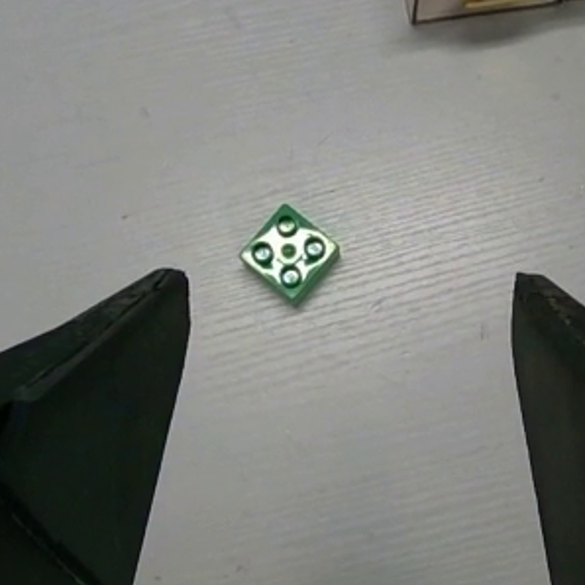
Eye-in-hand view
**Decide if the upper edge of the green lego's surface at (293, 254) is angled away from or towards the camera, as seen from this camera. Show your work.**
Normal (right, down, forward): (-0.04, -0.12, -0.99)
Result: Away.

